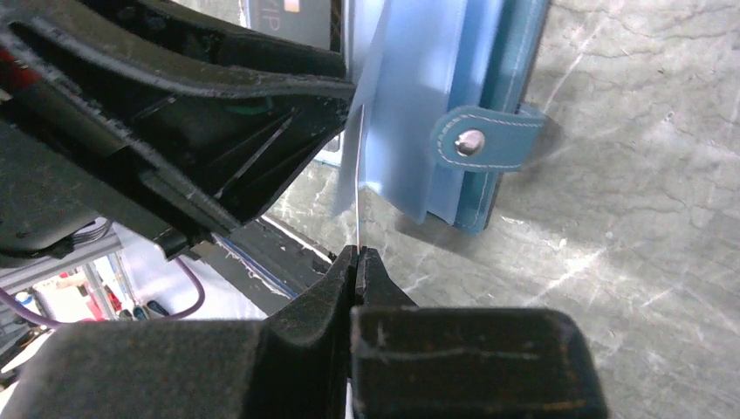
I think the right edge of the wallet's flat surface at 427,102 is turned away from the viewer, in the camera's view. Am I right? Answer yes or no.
no
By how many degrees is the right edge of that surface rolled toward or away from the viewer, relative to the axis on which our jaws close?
toward the viewer by 40°
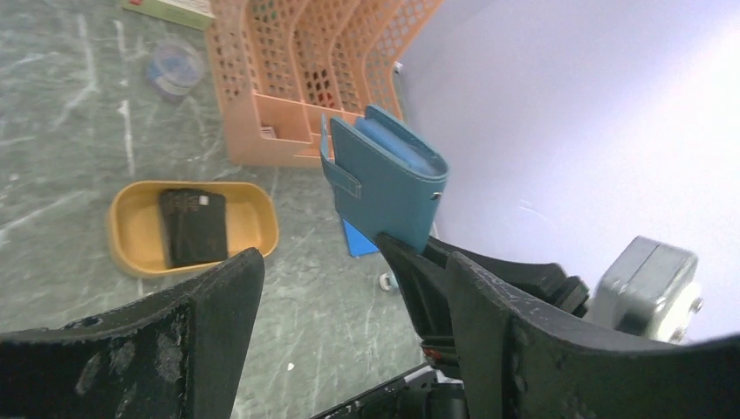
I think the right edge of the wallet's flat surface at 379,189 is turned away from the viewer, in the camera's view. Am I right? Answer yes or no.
no
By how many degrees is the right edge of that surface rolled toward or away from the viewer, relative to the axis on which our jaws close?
toward the viewer by 39°
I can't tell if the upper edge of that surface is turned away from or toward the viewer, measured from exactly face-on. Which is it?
toward the viewer
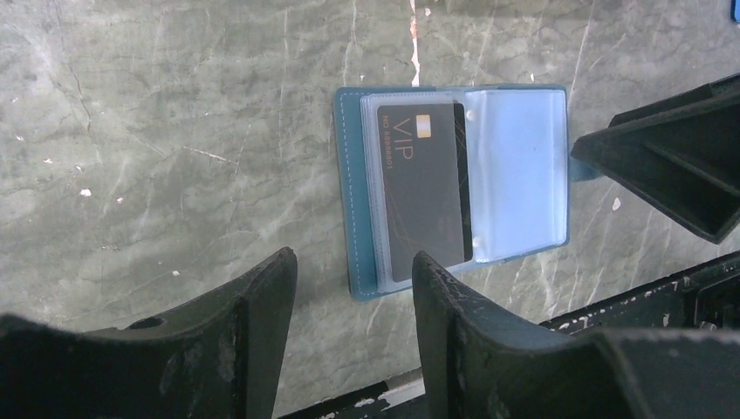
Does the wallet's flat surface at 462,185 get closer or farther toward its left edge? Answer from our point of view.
closer
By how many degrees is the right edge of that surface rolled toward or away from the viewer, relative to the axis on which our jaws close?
away from the viewer by 27°
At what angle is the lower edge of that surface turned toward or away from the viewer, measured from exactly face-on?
away from the viewer by 2°
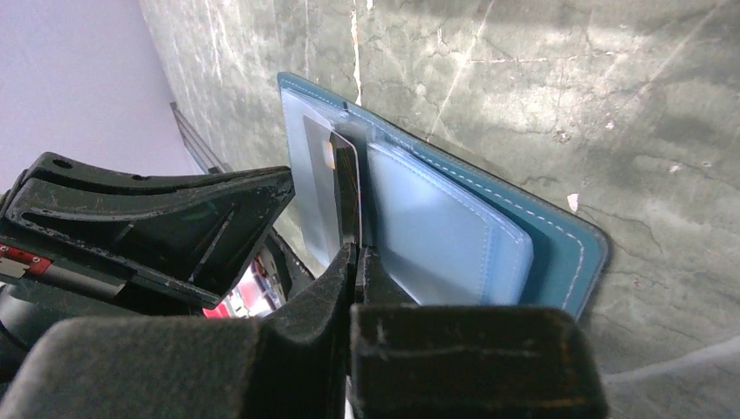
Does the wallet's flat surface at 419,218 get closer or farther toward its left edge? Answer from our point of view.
farther
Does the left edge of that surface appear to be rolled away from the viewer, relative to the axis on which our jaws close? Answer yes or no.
yes
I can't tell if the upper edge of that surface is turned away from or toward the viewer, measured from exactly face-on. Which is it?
toward the viewer
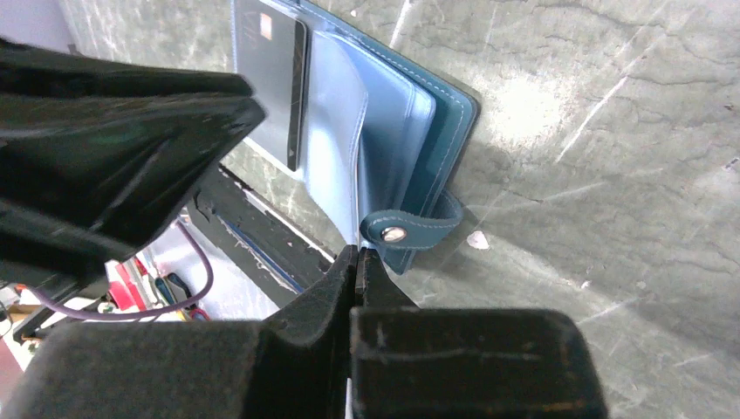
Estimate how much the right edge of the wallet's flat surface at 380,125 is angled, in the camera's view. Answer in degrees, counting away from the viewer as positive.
-47
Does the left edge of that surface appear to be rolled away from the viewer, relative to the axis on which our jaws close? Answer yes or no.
yes
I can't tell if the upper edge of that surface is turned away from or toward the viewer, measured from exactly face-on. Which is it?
toward the viewer
